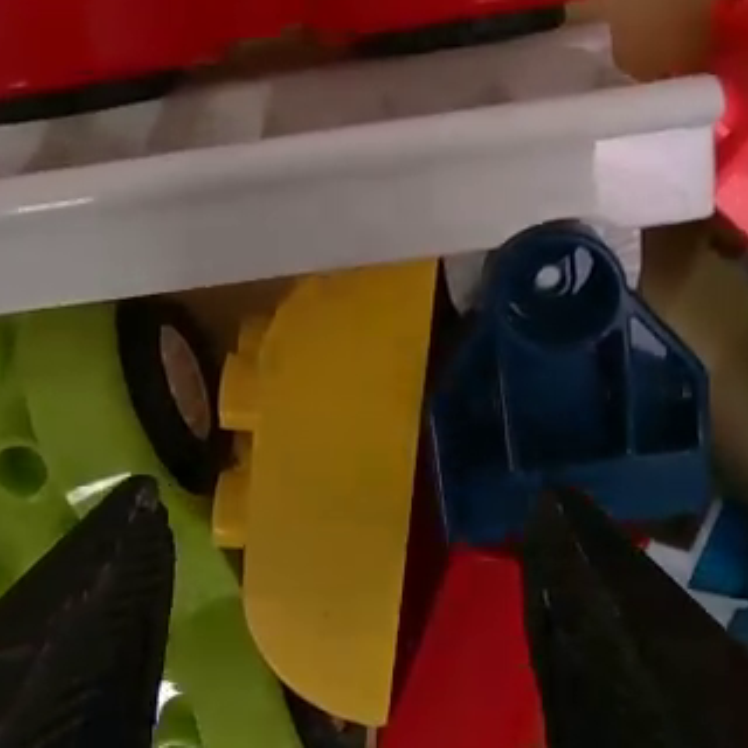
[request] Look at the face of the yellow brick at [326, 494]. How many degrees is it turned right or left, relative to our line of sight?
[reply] 6 deg left
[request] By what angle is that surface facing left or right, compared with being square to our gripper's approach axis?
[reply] 5 deg left
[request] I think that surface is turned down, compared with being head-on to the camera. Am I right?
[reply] yes
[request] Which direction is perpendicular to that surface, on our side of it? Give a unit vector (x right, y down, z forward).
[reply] (-0.05, 0.38, -0.92)
